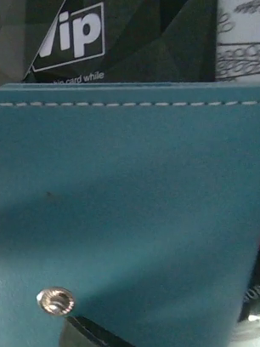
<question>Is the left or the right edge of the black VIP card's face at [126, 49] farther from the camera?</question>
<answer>Left</answer>
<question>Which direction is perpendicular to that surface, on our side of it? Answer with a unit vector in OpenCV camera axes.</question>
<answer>(-0.37, 0.16, -0.92)</answer>
